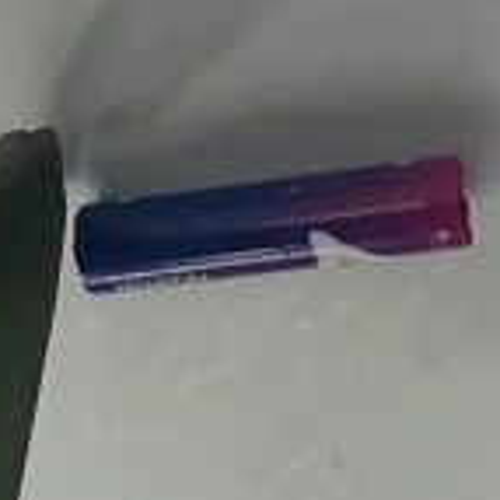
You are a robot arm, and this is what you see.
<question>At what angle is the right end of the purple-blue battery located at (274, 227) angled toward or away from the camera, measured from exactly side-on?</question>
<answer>9° toward.</answer>
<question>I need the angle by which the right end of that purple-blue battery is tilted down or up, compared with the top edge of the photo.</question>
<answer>7° up.</answer>
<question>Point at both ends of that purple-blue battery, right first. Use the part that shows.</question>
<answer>(469, 202) and (75, 252)</answer>
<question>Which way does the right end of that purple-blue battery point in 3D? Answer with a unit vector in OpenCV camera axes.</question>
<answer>x=0.98, y=-0.12, z=-0.17</answer>
